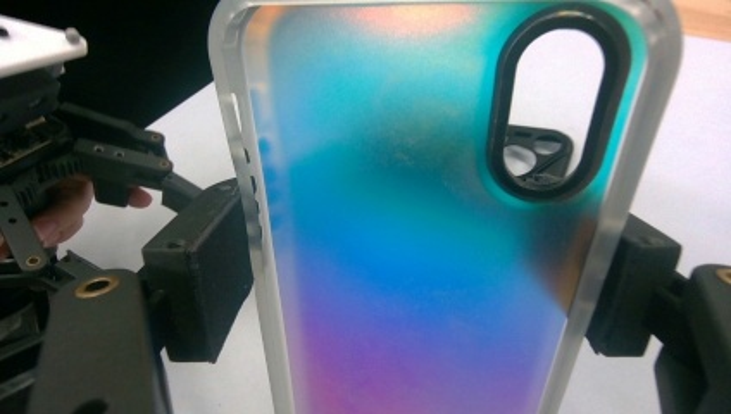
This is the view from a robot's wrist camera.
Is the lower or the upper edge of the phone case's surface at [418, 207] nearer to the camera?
The upper edge.
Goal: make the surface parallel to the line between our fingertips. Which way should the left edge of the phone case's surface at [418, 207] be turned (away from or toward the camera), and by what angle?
Turn it 8 deg toward the camera.
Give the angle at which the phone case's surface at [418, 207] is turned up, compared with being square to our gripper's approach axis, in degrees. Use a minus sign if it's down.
-6
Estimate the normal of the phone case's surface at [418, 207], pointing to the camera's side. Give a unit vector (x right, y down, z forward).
[-0.13, 0.39, -0.91]
